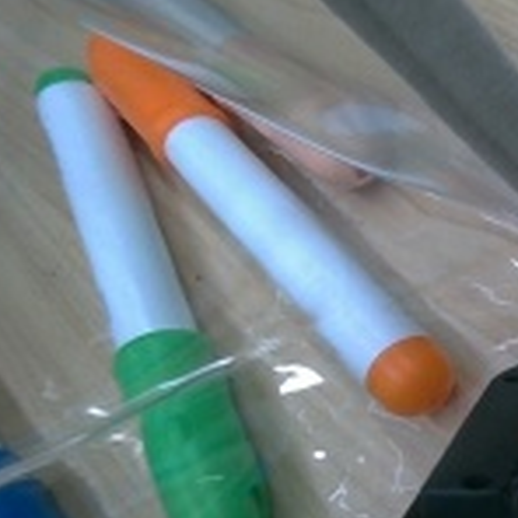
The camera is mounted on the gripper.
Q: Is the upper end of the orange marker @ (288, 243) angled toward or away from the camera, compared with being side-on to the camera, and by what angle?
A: 49° away from the camera
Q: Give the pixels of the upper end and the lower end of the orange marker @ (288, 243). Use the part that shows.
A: (97, 36) and (439, 407)
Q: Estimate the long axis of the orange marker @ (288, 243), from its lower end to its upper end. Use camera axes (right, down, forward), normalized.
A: [-0.44, -0.56, 0.70]
